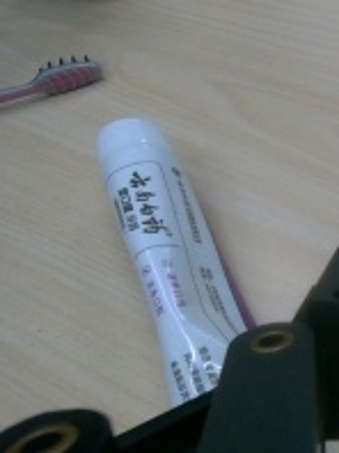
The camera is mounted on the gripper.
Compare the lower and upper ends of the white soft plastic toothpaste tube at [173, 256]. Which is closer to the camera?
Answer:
The lower end.
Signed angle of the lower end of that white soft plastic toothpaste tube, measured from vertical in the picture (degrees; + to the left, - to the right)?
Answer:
-20
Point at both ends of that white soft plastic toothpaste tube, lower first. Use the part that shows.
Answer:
[221, 386] and [124, 119]
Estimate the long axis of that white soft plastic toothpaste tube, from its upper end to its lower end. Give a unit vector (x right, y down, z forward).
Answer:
(0.24, 0.73, -0.64)
